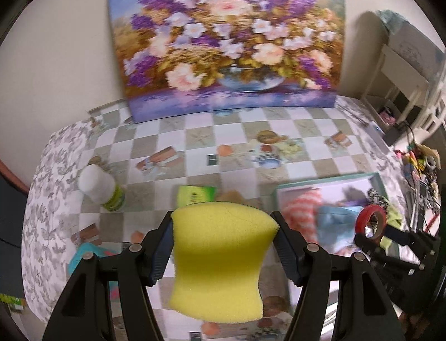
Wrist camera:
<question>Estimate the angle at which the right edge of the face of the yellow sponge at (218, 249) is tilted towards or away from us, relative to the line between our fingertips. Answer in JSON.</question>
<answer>{"direction": "towards", "degrees": 2}</answer>
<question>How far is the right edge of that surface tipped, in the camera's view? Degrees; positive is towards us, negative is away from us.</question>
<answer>3</answer>
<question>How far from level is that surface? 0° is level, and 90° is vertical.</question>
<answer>19 degrees.</answer>
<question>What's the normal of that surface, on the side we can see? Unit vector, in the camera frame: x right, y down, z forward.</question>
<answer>x=-0.02, y=-0.17, z=-0.99</answer>
